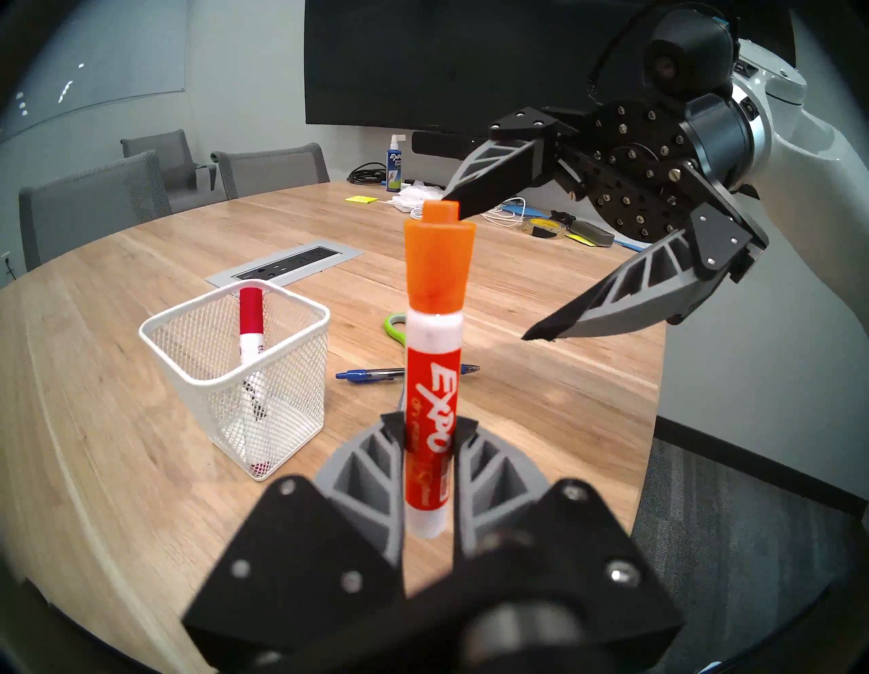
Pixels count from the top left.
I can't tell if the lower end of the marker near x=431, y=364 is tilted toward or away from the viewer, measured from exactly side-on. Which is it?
away from the viewer
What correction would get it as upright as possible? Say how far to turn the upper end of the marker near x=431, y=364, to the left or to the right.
turn it 3° to the right
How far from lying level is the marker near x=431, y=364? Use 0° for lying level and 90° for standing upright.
81°
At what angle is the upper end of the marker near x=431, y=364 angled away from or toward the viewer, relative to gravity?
9° away from the viewer
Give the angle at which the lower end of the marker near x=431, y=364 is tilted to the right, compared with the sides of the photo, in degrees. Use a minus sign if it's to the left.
-3
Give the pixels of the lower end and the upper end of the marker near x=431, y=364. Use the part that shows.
x=423, y=537 and x=439, y=200
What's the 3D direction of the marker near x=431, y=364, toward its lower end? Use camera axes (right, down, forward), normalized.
[-0.05, 0.91, 0.42]
